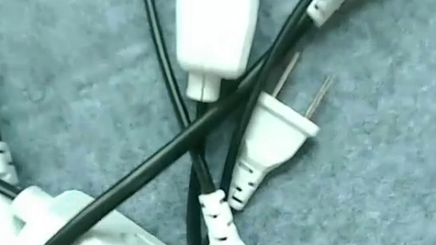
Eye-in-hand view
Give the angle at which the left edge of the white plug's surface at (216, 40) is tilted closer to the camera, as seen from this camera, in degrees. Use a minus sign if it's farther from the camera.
-5
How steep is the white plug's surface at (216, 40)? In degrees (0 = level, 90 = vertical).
18°
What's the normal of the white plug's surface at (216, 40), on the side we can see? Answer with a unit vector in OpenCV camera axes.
(-0.08, 0.27, -0.96)
